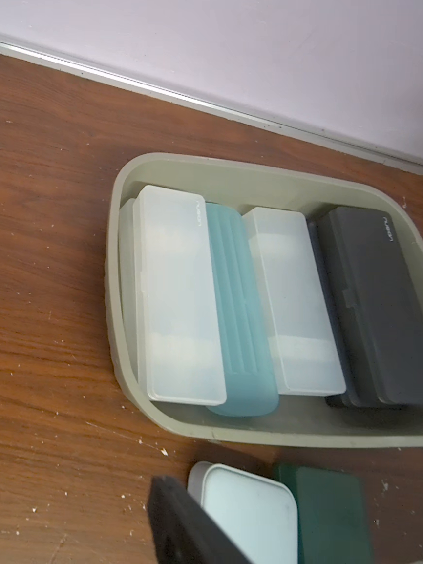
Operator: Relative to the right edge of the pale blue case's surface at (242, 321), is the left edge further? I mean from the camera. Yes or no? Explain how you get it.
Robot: Normal (right, down, forward): (0.57, -0.33, -0.75)
Result: no
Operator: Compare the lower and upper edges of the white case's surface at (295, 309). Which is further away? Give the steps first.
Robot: Normal (right, down, forward): (0.54, -0.34, -0.77)
Result: the upper edge
